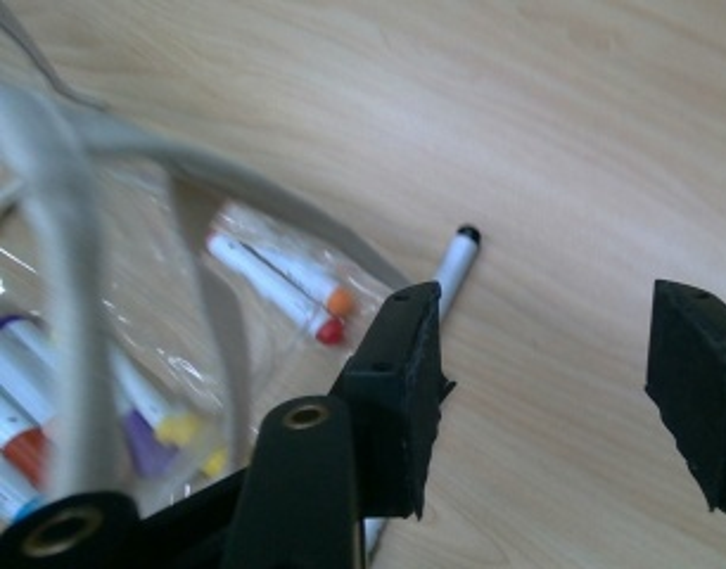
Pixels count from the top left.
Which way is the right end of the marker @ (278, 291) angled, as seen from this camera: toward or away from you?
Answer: toward
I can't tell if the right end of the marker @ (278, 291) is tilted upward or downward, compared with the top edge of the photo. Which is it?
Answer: down
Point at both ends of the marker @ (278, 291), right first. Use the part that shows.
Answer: (339, 341) and (212, 235)
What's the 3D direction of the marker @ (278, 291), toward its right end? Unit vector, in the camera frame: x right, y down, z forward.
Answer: (0.72, 0.59, -0.37)
